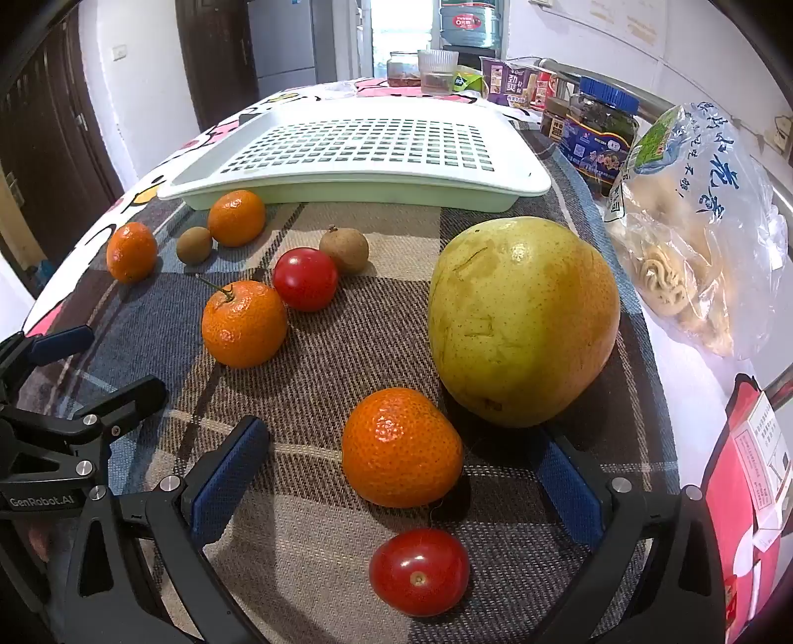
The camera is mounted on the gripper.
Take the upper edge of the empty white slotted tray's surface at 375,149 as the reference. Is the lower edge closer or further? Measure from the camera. Closer
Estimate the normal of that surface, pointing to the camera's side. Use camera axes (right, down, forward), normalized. x=0.00, y=-0.62, z=-0.78
